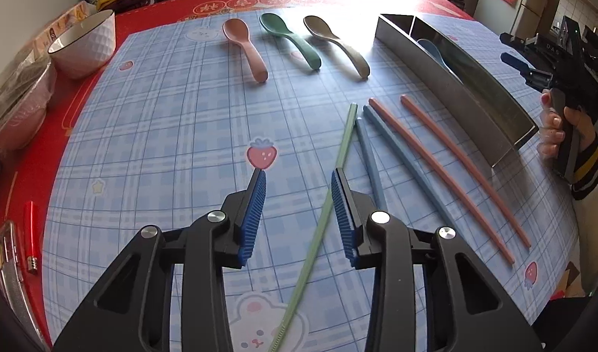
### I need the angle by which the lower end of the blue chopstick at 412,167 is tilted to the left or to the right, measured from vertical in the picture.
36° to the right.

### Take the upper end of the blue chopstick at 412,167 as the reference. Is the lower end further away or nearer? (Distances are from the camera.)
Nearer.

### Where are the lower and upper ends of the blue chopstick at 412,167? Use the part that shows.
455,230 and 364,105

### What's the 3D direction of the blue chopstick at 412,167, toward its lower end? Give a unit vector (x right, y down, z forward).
[0.38, 0.82, -0.43]

